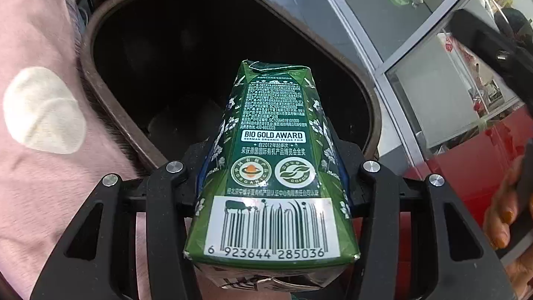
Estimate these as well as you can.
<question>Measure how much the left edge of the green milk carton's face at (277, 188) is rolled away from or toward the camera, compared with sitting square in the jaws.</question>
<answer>toward by 1 degree</answer>
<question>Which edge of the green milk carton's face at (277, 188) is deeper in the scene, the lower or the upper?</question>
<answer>upper</answer>
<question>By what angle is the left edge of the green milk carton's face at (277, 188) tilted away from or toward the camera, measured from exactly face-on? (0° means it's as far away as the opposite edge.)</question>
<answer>toward by 2 degrees</answer>
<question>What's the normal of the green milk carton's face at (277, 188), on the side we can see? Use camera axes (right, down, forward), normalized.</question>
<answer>x=0.00, y=-0.66, z=-0.75</answer>
